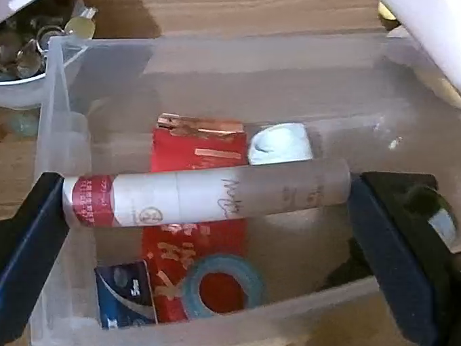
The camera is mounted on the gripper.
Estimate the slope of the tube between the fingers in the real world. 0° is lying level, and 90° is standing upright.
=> 6 deg
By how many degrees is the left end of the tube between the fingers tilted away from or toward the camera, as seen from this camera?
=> toward by 4 deg
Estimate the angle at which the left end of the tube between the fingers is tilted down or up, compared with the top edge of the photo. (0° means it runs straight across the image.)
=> down by 5 deg
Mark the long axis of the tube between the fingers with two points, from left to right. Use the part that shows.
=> (63, 202) and (350, 180)
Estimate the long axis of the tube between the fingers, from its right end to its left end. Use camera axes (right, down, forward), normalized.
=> [-0.99, 0.08, -0.13]
